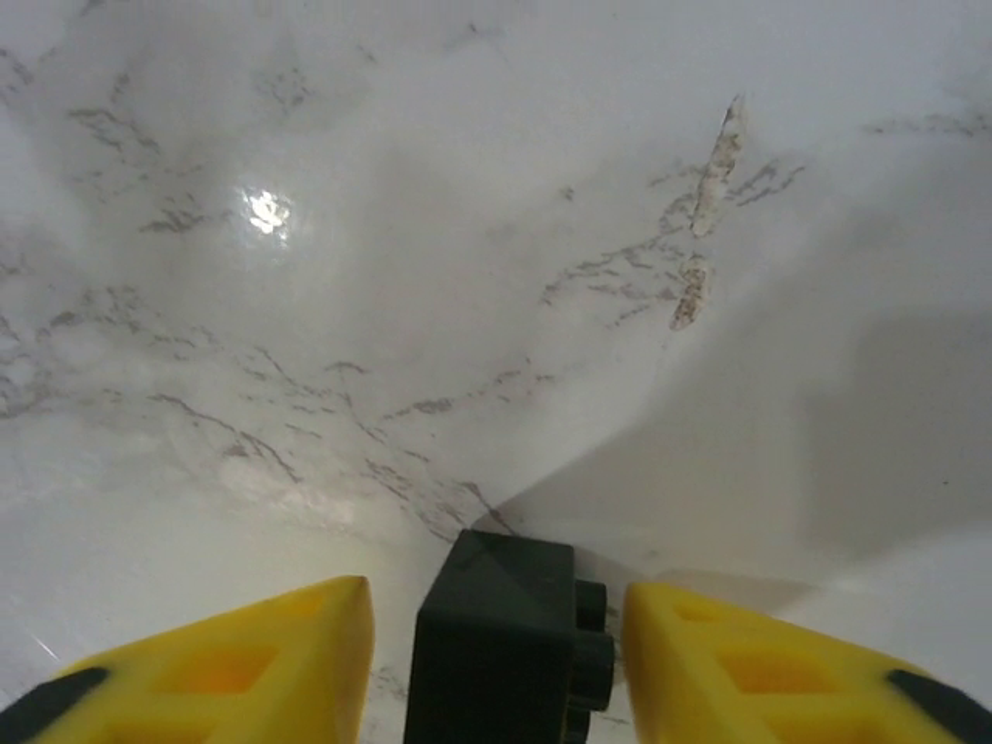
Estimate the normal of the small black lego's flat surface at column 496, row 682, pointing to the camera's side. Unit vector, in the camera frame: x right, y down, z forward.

[-0.09, 0.05, -0.99]

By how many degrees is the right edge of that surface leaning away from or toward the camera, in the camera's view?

6° toward.

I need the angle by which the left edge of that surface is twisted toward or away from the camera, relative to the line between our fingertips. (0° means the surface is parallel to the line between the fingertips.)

5° away.

